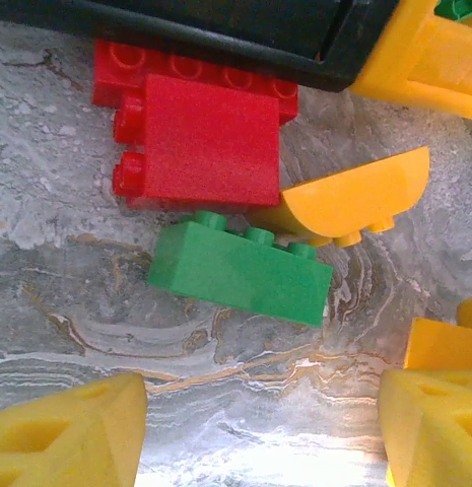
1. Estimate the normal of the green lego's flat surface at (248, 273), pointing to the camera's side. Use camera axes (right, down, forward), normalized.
x=0.39, y=-0.01, z=-0.92
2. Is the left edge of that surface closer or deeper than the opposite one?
closer
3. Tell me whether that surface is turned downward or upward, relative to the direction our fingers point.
up
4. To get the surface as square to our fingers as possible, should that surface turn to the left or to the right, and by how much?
turn it left by 29°
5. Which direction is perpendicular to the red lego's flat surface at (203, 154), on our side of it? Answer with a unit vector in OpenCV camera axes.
x=0.39, y=-0.01, z=-0.92
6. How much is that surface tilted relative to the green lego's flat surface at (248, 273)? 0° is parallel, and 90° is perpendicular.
0°
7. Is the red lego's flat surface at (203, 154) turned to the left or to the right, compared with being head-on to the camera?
right
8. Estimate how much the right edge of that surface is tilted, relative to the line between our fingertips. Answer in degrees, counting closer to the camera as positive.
-26
